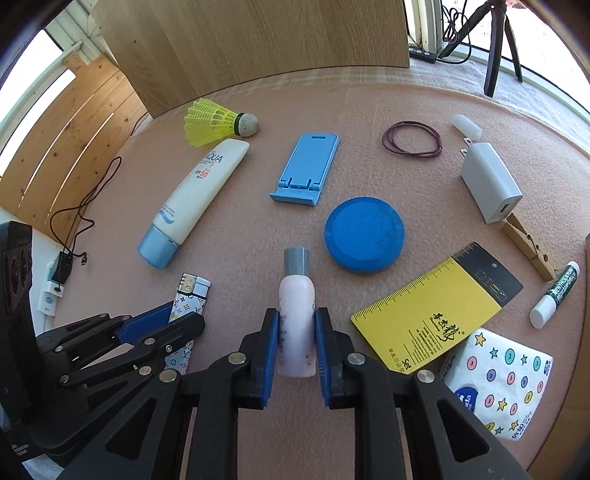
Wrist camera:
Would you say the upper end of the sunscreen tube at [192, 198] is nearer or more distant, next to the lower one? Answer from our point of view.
more distant
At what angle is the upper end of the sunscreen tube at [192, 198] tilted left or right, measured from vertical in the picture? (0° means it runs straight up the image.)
37° right
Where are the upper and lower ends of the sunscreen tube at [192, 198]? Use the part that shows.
[243, 138] and [149, 263]
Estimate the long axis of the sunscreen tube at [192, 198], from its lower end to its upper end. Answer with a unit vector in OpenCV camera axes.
(0.53, -0.81, 0.24)
